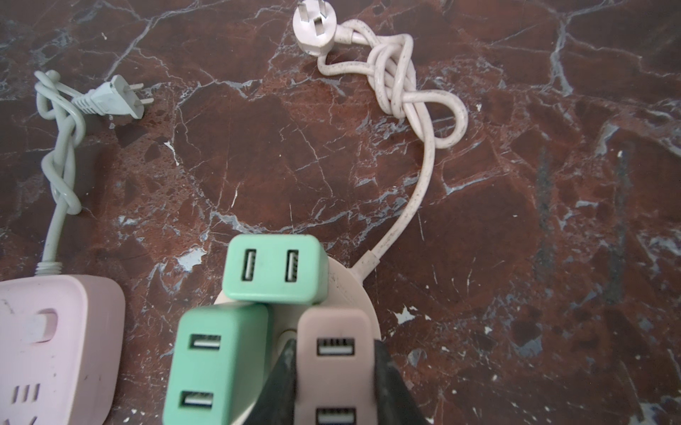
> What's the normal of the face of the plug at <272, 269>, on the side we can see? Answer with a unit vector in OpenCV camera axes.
[-0.06, -0.33, -0.94]
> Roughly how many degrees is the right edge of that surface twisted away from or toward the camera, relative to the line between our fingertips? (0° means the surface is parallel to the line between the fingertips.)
Toward the camera by 6 deg.
